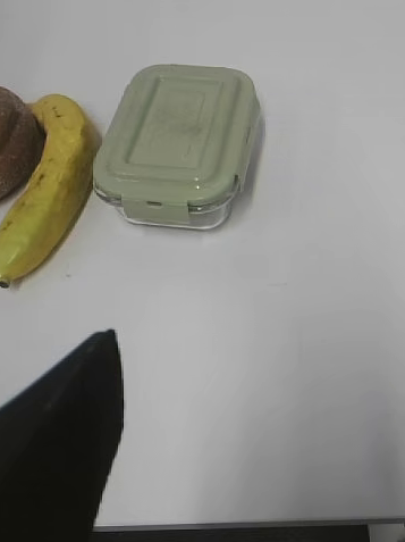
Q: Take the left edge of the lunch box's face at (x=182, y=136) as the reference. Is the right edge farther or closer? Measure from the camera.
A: closer
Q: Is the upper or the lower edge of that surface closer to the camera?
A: lower
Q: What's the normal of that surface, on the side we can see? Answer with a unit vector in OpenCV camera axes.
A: x=-0.12, y=-0.54, z=-0.83
